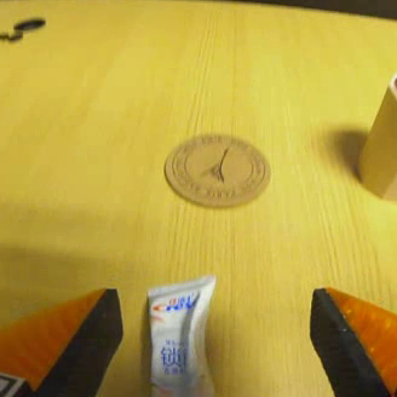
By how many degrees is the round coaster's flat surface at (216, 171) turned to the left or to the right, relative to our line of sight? To the right by 7°.
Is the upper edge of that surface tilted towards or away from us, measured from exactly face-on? Away from us.
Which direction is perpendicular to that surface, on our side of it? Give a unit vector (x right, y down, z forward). (0.06, -0.60, -0.80)
